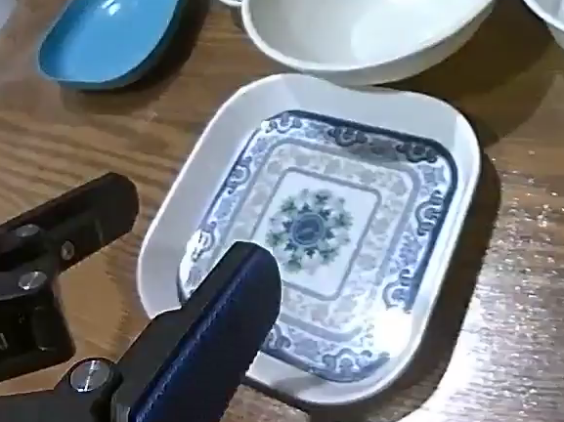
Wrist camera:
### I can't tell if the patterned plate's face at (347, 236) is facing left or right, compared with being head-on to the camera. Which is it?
Left.

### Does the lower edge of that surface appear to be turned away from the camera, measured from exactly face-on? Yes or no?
No.

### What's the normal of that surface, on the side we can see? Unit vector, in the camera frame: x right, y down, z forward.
x=-0.41, y=-0.45, z=-0.79

